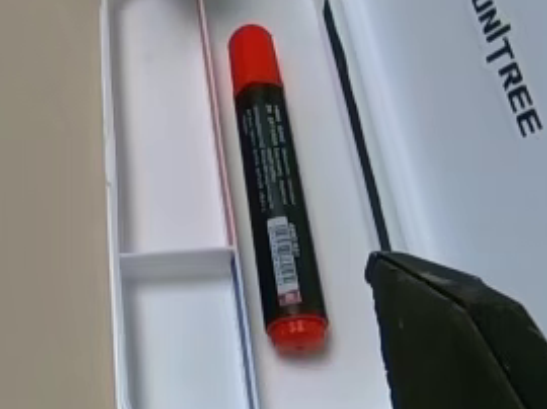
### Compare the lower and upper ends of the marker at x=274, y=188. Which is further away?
the upper end

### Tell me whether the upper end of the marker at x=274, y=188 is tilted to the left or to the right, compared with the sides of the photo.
to the left

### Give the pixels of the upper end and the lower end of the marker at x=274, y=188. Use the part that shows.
x=249, y=25 and x=299, y=351

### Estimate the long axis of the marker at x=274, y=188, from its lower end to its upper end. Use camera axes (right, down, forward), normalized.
[-0.13, -0.84, 0.52]

